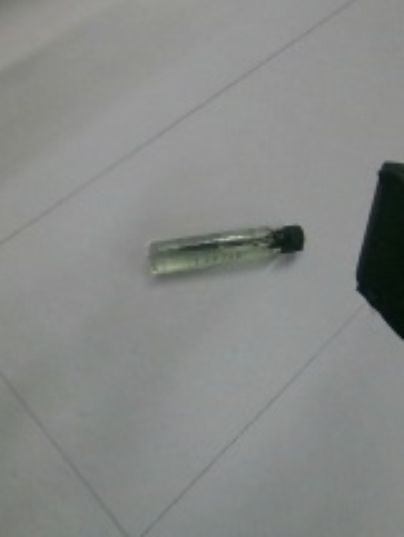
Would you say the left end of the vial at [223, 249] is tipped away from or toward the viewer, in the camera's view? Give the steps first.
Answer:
Ends: left [148, 260]; right [303, 237]
Axis, right to left (right, down, forward): (-0.94, 0.15, -0.32)
Result: toward
